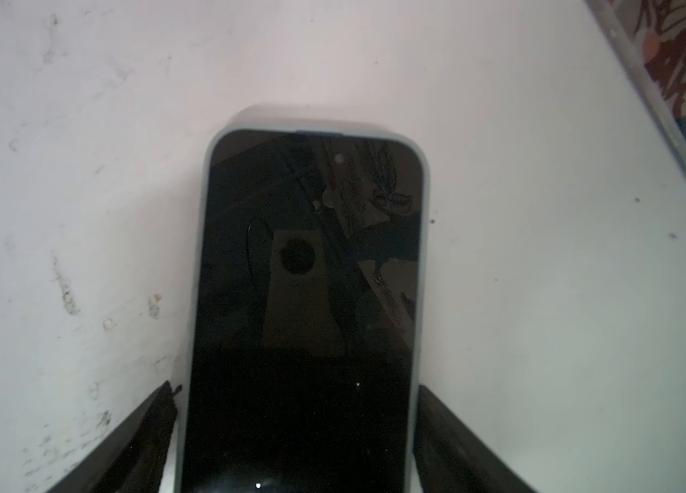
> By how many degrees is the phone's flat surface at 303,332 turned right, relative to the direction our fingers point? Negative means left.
0
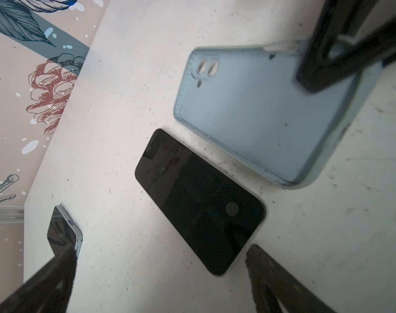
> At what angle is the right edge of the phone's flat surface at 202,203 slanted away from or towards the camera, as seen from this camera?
28° towards
